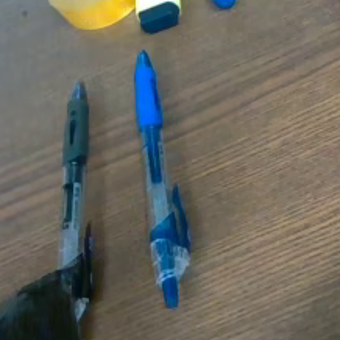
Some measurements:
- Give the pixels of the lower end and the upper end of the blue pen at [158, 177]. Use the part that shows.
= [180, 306] and [137, 52]
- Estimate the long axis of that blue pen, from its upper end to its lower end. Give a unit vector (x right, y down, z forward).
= (0.16, 0.82, -0.55)
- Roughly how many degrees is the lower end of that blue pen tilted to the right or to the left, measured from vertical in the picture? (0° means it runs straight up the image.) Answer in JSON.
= {"direction": "right", "degrees": 10}
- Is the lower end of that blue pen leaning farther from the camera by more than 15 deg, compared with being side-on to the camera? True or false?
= false
